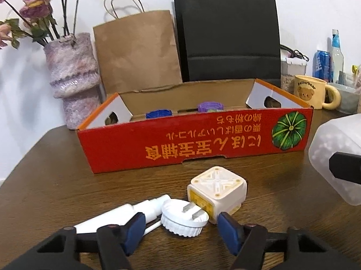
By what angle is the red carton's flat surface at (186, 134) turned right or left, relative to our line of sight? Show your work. Normal (right, down, forward): (0.05, 0.45, -0.89)
Result: right by 5 degrees
